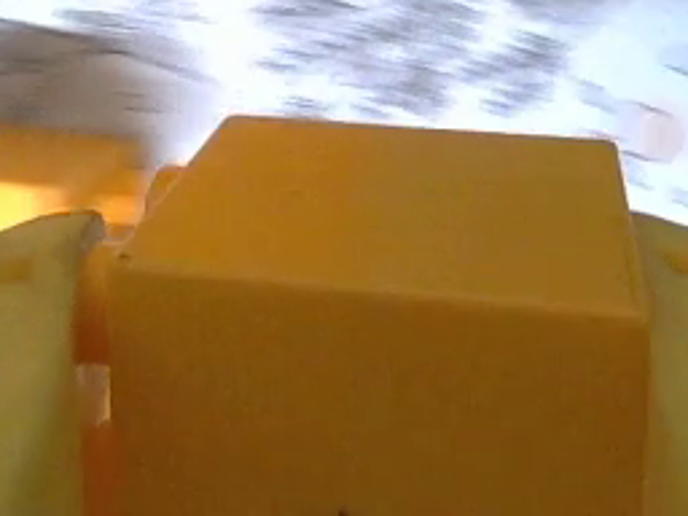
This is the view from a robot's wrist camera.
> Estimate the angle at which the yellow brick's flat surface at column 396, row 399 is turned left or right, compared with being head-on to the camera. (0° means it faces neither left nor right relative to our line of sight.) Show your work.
Normal (right, down, forward): [-0.12, 0.50, -0.86]
Result: 6 deg left.
